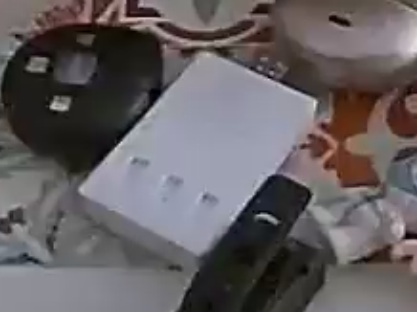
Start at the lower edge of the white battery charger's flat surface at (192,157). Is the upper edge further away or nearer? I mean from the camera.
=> further away
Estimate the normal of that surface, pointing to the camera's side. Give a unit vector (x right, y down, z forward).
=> (0.02, -0.57, -0.82)
